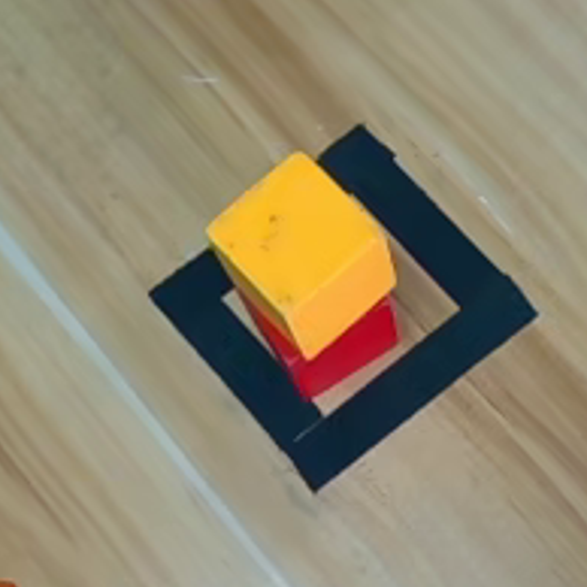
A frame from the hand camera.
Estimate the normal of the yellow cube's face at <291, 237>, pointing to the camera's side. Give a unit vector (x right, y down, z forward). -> [-0.16, -0.41, -0.90]
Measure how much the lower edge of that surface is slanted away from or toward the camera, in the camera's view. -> toward by 27 deg
